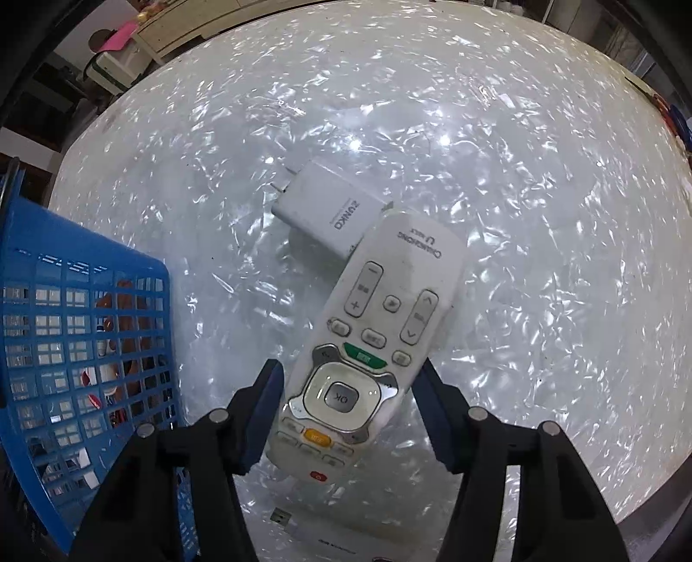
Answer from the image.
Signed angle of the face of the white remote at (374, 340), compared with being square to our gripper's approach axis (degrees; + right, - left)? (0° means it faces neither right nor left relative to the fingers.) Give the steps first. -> Normal (right, down, forward): [-0.08, -0.15, -0.98]
Fingers: [0.01, -0.21, 0.98]
Result: -5
